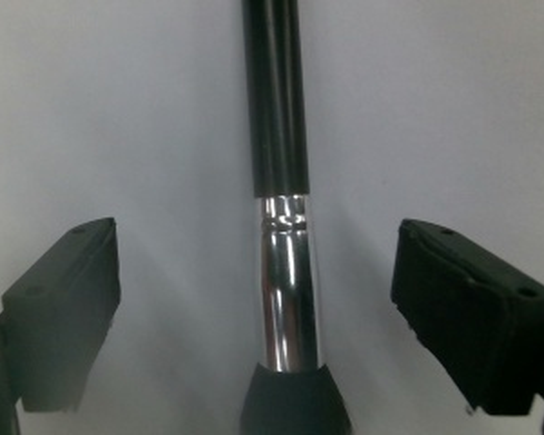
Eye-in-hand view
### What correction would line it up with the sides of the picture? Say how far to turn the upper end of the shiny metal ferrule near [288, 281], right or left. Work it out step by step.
Ends: upper [282, 196]; lower [294, 372]
Result: turn it right by 4°

